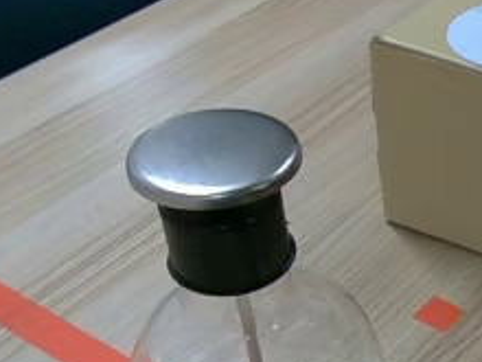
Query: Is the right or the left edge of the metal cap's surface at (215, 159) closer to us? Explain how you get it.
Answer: Normal (right, down, forward): x=-0.14, y=-0.82, z=-0.55
Result: Right.
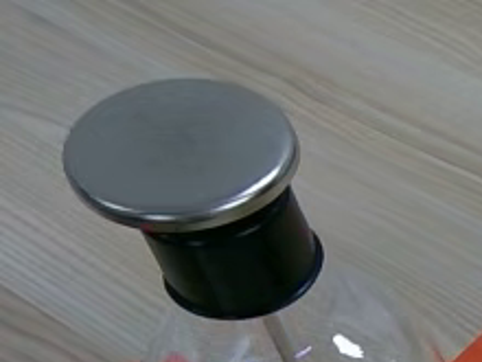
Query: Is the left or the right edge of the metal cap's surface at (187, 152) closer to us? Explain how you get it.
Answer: Normal (right, down, forward): x=-0.26, y=-0.75, z=-0.60
Result: Right.
